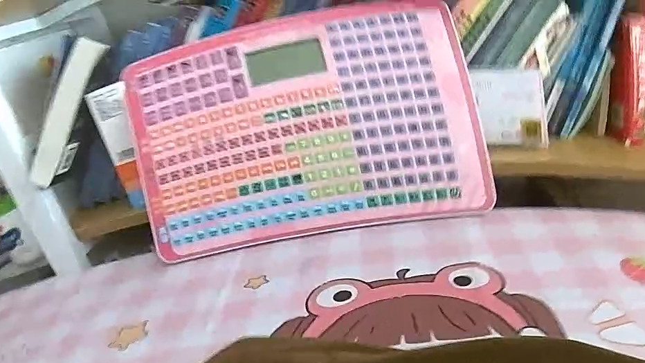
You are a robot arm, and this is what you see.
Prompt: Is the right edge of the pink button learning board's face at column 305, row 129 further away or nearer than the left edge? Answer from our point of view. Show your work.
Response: Normal (right, down, forward): [-0.11, -0.10, -0.99]
Result: Nearer

